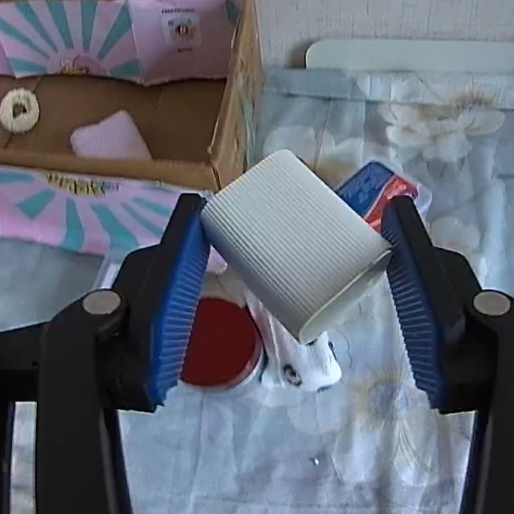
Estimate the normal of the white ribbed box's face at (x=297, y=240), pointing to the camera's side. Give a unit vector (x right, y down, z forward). [-0.04, -0.27, -0.96]
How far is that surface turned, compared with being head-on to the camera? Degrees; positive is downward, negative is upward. -18
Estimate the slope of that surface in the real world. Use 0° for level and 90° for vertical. 10°
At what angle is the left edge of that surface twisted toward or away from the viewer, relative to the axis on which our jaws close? 1° toward
